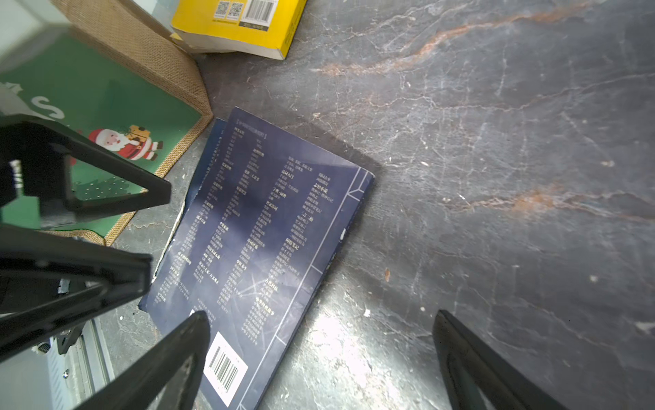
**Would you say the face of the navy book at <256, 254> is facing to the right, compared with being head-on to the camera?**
no

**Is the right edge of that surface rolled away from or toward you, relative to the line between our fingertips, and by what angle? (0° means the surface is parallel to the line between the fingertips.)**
toward by 24°

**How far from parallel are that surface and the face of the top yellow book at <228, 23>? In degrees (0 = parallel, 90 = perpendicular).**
10°

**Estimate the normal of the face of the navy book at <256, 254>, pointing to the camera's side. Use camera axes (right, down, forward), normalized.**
[-0.39, -0.10, -0.92]

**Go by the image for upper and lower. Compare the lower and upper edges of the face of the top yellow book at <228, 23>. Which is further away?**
upper

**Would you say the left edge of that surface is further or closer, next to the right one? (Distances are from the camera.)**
further

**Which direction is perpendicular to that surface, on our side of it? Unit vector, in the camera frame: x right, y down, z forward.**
[-0.23, -0.10, -0.97]

